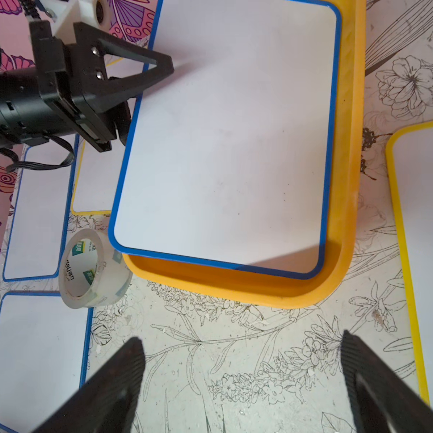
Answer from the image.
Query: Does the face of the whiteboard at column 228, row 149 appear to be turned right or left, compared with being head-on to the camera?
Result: left
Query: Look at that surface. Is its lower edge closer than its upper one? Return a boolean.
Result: true
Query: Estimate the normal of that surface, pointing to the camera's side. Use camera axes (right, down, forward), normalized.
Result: [-0.31, -0.19, -0.93]
